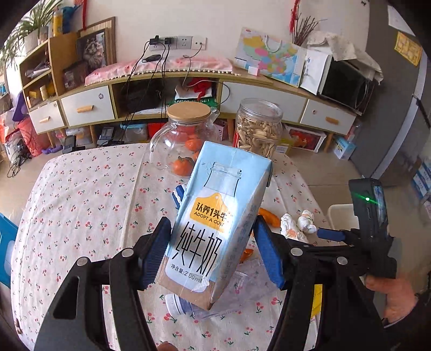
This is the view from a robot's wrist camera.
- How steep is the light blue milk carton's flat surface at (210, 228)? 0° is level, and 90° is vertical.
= 35 degrees
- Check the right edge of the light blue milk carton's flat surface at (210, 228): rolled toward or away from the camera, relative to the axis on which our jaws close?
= toward
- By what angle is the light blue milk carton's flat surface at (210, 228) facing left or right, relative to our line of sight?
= left by 16 degrees
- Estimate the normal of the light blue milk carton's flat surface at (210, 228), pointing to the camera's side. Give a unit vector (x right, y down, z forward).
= x=-0.24, y=-0.26, z=-0.94
